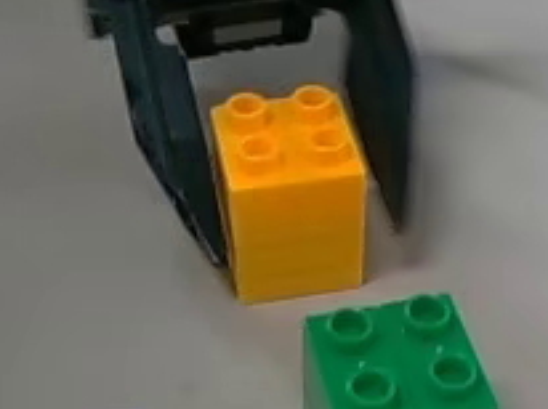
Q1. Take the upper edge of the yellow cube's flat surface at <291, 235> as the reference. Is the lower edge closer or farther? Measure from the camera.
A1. Farther.

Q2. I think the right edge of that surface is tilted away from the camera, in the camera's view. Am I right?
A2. Yes.

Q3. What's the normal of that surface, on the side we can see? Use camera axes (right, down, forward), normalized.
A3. (0.19, 0.60, -0.77)

